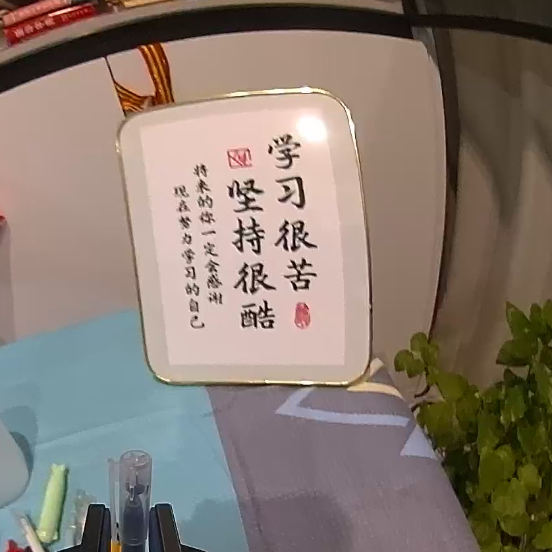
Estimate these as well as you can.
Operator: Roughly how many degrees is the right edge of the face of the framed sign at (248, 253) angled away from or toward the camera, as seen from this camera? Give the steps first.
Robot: Normal (right, down, forward): (-0.03, 0.06, -1.00)
Result: 6° toward
